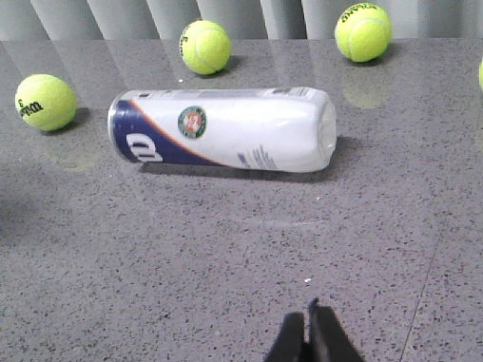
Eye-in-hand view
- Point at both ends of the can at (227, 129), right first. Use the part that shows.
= (336, 129) and (108, 130)
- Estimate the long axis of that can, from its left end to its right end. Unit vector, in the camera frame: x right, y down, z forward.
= x=0.89, y=0.02, z=-0.45
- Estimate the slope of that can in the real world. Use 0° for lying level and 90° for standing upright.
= 0 deg
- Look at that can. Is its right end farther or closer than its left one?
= closer
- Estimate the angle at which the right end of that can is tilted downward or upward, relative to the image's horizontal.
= 0 deg
